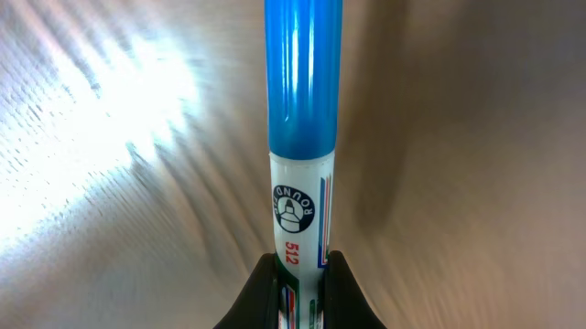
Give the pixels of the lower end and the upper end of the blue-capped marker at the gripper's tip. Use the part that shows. (x=301, y=328) and (x=302, y=0)
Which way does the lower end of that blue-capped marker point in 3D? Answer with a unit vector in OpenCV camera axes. [0.01, 0.93, 0.36]
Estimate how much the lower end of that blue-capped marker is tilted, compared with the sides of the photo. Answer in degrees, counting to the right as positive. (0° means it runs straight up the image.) 0
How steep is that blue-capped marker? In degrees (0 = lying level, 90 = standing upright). 5°
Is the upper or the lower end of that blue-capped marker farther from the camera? lower
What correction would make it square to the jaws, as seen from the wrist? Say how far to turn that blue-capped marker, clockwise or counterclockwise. turn it CW by 1°
